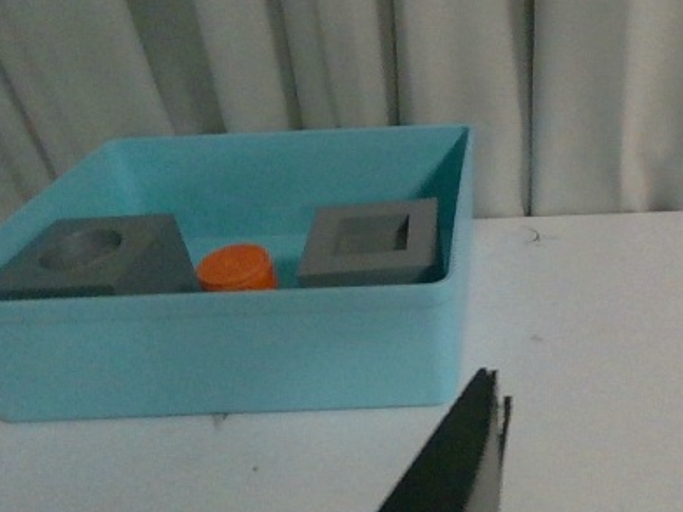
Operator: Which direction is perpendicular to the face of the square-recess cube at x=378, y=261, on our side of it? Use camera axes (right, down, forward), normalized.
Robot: (-0.15, -0.83, -0.54)
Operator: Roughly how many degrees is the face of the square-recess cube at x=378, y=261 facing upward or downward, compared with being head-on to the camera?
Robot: Up by 56 degrees.
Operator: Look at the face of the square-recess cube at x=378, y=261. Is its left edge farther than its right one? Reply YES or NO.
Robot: YES
